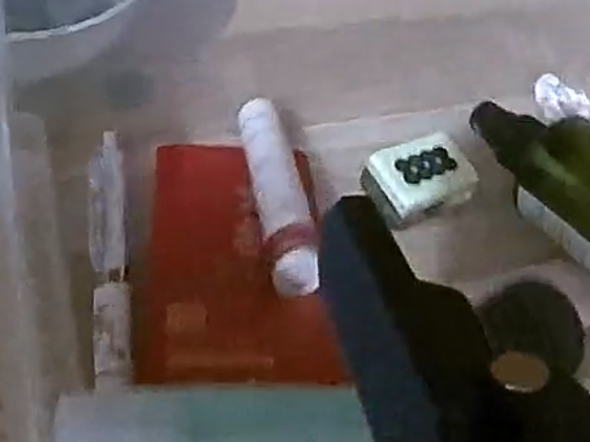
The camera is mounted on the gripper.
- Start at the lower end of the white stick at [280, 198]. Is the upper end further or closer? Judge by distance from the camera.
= further
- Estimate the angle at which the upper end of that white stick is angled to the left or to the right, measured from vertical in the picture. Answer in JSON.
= {"direction": "left", "degrees": 14}
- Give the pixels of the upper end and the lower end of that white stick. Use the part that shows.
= [254, 99] and [304, 297]
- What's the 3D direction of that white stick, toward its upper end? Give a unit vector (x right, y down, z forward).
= (-0.19, -0.72, 0.66)
